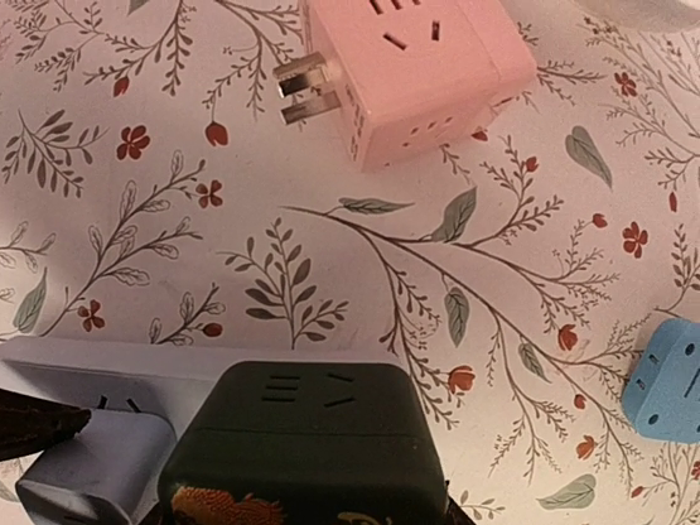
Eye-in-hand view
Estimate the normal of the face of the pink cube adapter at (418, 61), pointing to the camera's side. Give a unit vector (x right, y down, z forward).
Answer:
[0.05, -0.04, -1.00]
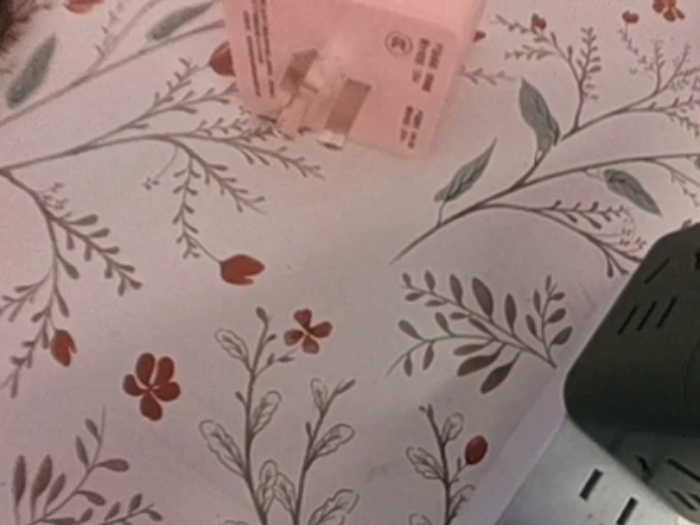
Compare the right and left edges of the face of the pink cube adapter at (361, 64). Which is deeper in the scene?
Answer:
the left edge
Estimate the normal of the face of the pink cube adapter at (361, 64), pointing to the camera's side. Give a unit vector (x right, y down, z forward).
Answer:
[-0.29, 0.90, -0.33]
